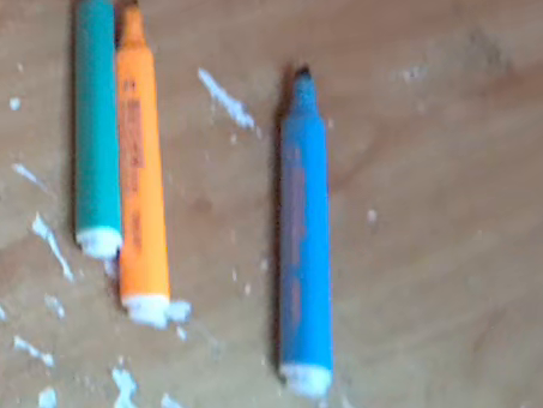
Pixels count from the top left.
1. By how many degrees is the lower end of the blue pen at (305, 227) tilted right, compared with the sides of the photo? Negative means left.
1
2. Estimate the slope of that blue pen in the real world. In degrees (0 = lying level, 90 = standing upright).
0 degrees.
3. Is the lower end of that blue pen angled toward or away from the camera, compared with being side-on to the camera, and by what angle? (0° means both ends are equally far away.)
26 degrees toward.
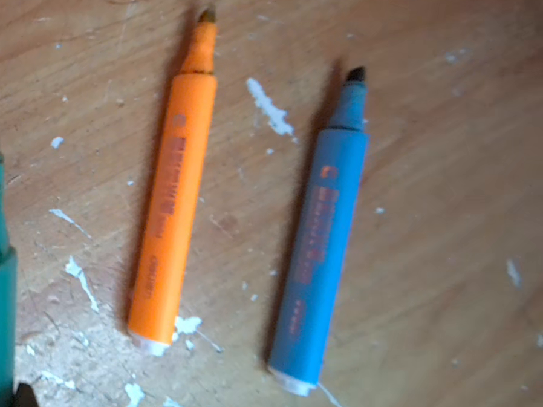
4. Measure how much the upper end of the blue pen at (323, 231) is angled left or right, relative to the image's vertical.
12 degrees right.
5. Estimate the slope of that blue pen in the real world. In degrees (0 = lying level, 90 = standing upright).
0 degrees.
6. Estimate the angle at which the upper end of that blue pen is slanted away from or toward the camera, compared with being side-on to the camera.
5 degrees away.
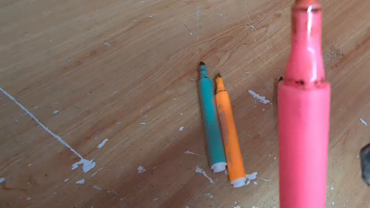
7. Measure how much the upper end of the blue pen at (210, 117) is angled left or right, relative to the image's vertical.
9 degrees left.
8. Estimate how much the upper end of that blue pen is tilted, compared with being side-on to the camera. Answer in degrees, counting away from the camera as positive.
25
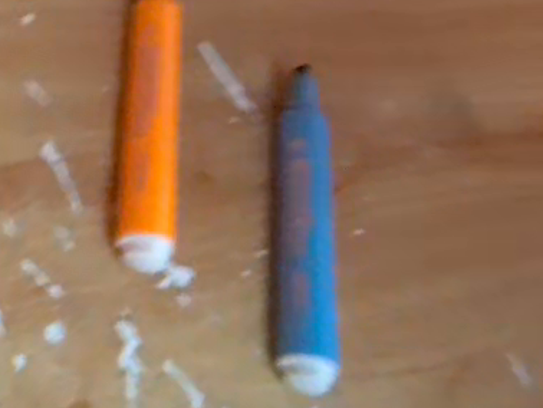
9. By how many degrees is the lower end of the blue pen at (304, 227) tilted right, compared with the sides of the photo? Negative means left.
1
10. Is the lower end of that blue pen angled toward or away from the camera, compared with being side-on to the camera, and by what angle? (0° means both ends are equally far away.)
36 degrees toward.
